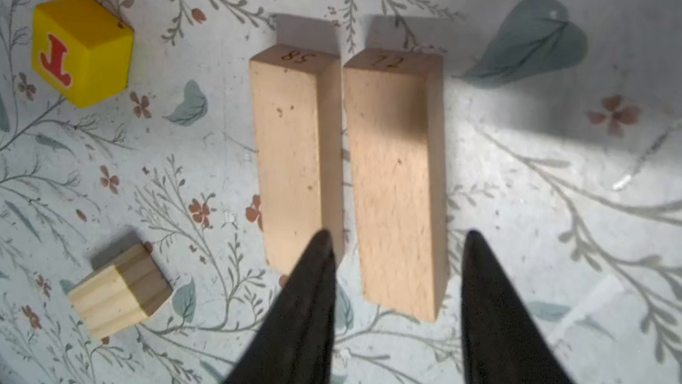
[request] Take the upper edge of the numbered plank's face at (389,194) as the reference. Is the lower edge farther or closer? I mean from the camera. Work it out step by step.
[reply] Normal (right, down, forward): x=-0.46, y=0.56, z=-0.69
Result: farther
